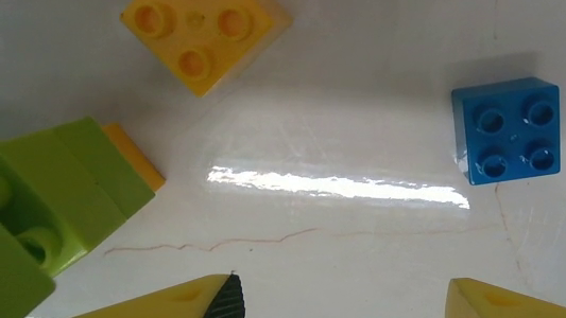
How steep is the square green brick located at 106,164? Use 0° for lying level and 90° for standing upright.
2 degrees
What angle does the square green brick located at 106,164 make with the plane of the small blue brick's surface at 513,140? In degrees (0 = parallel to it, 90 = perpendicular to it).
7 degrees
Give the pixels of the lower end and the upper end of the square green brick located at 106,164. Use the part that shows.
143,207 and 68,119
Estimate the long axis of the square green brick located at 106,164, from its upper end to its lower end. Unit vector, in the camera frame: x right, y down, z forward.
[0.57, 0.79, 0.22]
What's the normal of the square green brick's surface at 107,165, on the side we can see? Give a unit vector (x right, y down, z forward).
[0.81, -0.48, -0.34]
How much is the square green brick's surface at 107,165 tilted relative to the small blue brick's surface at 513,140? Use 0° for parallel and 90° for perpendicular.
90 degrees
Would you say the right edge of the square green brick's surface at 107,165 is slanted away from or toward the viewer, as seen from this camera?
away from the viewer
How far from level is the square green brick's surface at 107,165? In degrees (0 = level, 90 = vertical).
89 degrees
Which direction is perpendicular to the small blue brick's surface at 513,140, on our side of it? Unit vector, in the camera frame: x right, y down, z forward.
[-0.23, 0.28, -0.93]
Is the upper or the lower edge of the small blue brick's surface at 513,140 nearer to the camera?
the upper edge
